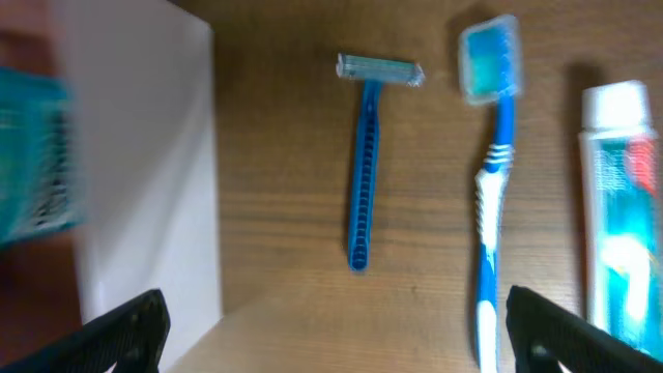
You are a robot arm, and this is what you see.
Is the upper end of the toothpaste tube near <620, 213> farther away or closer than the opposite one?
Closer
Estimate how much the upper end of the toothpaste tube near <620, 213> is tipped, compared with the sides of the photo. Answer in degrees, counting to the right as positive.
-1
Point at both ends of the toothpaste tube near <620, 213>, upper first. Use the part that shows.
<618, 83> and <624, 351>
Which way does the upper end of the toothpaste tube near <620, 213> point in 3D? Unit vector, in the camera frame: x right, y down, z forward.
(-0.17, -0.97, -0.17)
